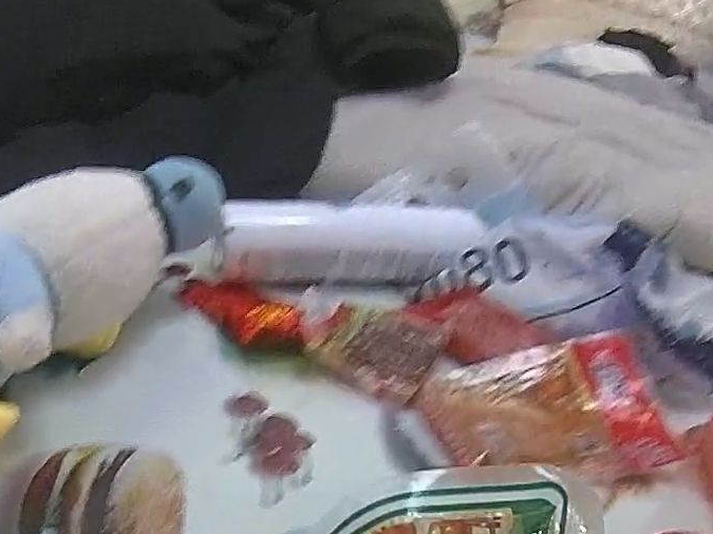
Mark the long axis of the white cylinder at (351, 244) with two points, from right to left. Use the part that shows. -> (485, 245) and (217, 247)
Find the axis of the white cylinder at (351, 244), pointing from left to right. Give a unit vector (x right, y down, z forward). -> x=0.97, y=-0.01, z=0.25
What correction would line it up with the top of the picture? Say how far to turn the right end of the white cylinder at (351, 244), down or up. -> Turn it down by 1°.
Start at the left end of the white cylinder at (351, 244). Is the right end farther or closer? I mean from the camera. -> Farther.
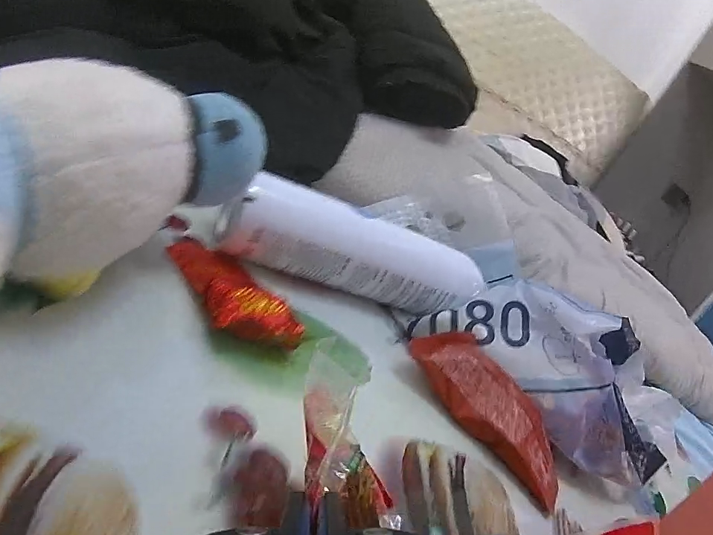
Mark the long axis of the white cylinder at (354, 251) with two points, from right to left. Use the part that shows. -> (479, 300) and (226, 207)
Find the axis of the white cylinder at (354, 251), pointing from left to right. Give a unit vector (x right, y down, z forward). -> x=0.85, y=0.30, z=0.44
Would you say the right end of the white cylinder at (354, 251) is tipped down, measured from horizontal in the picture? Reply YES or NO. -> YES
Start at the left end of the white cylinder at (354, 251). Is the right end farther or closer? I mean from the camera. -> Farther.
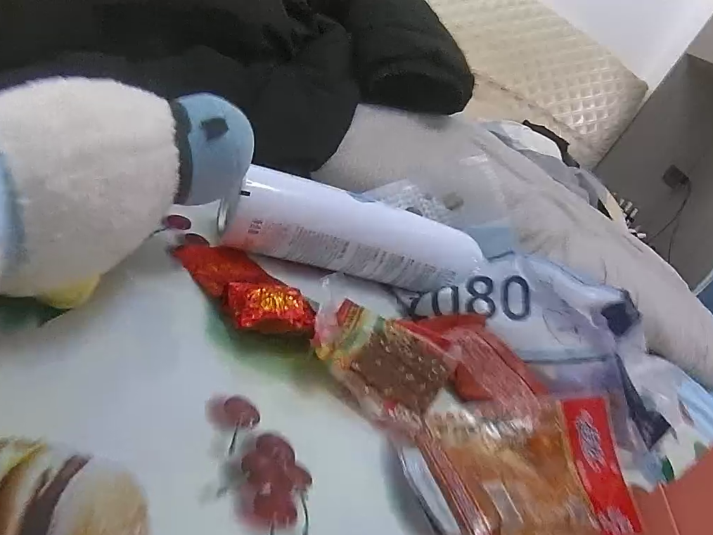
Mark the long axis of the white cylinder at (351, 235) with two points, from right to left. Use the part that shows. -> (480, 275) and (221, 202)
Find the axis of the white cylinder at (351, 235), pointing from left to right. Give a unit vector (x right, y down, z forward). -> x=0.88, y=0.23, z=0.41
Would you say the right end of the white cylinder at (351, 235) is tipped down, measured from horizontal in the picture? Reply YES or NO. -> YES
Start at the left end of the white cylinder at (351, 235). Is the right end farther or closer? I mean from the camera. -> Farther.
